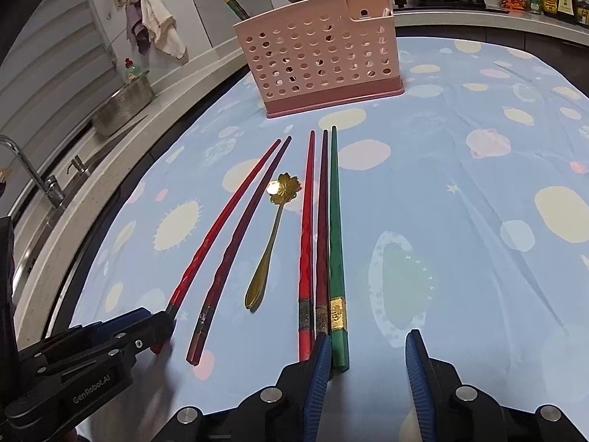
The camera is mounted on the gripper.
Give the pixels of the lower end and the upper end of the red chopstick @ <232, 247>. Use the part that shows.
<191, 364> and <290, 136>

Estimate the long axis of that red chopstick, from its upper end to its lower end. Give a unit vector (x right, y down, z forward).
(-0.26, 0.73, -0.63)

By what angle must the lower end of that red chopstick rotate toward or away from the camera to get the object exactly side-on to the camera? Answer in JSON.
{"turn": "away", "degrees": 36}

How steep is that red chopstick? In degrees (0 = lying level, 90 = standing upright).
1°

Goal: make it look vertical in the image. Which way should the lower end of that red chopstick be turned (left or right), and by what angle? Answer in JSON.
{"turn": "right", "degrees": 23}

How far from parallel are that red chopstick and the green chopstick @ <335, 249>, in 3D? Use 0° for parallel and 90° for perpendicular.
11°

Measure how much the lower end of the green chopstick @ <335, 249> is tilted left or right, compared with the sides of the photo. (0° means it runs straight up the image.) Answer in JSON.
{"direction": "right", "degrees": 2}

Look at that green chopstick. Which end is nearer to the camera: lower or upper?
the lower end

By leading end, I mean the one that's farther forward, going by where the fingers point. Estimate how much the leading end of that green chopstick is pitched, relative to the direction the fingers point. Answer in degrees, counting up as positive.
40

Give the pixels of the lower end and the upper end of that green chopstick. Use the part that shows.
<341, 372> and <334, 126>

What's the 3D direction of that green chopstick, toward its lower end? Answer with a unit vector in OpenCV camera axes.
(-0.07, 0.70, -0.71)

